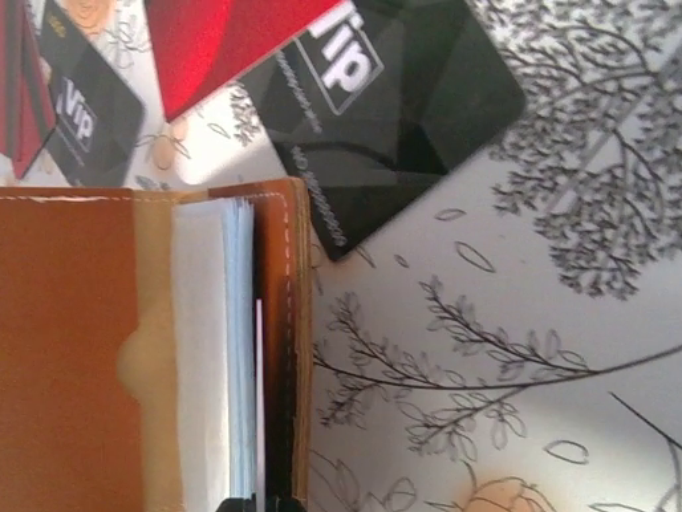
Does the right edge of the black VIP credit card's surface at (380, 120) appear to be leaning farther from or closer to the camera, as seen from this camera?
closer
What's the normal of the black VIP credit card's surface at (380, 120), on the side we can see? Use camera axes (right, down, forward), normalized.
[-0.63, 0.07, -0.77]
